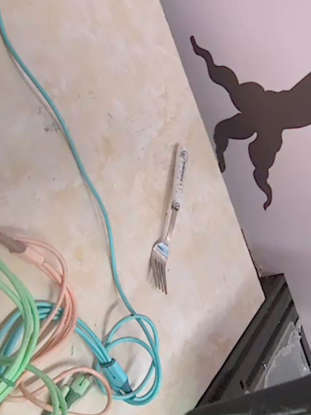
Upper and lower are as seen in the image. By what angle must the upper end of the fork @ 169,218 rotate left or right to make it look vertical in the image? turn it 13° left
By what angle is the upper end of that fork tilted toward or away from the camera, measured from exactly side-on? 33° away
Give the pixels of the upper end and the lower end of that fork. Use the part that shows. 186,145 and 153,290
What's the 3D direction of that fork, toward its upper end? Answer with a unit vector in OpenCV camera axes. x=0.22, y=-0.81, z=0.54
